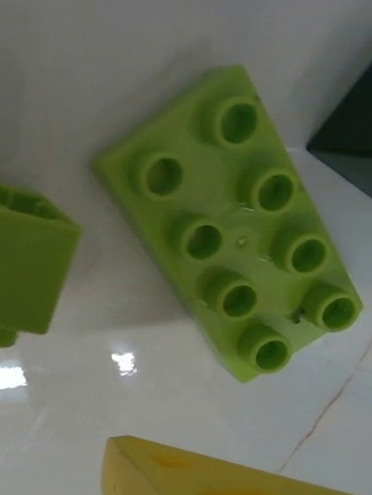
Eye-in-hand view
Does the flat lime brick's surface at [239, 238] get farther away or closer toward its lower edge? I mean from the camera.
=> farther away
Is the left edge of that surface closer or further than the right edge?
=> closer
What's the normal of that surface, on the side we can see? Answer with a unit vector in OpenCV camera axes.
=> [0.39, 0.30, -0.87]
